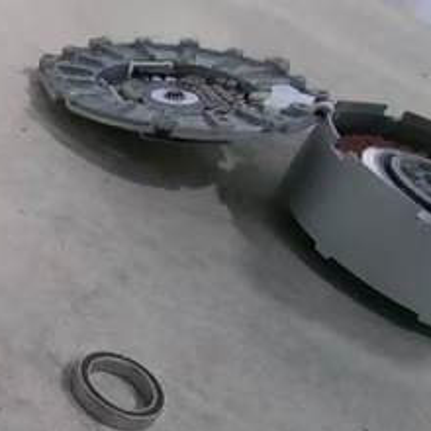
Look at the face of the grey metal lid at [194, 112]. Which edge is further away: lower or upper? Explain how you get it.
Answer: Normal (right, down, forward): x=0.27, y=-0.84, z=-0.47
Result: upper
